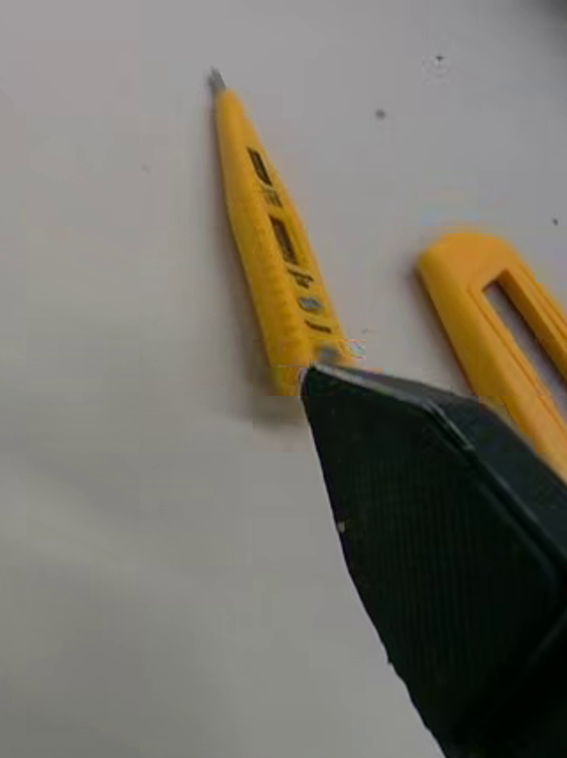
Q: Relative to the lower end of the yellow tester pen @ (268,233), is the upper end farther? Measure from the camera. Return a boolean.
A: true
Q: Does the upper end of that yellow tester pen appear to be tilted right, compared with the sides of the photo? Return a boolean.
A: false
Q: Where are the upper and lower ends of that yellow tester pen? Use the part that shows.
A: (212,71) and (320,386)
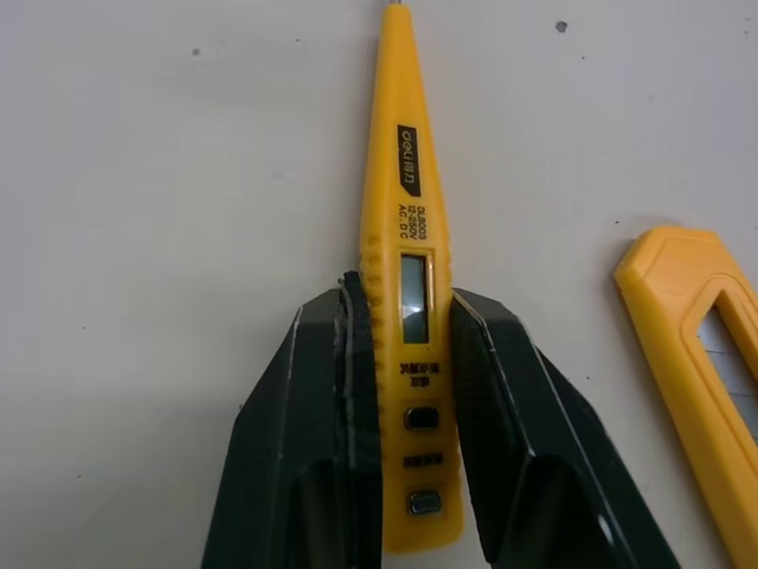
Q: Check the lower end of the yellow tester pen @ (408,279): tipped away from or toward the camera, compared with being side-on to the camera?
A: toward
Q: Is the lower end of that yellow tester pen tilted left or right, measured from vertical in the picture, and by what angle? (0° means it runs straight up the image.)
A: 3 degrees right
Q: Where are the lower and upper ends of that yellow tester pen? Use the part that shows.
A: (422,551) and (393,4)
